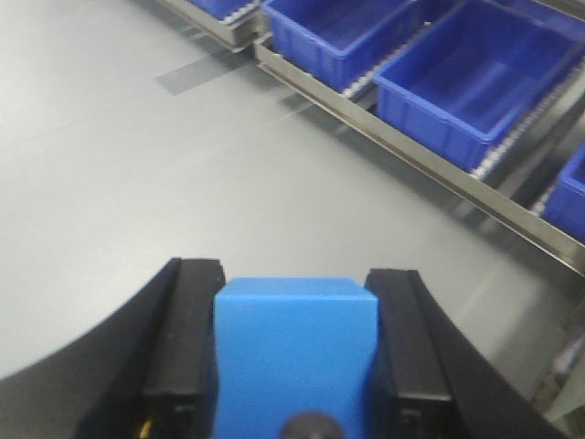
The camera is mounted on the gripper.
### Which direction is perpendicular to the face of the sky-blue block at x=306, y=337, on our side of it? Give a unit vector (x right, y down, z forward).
[0.04, -0.01, -1.00]

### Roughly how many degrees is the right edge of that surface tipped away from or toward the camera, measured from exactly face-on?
4 deg away

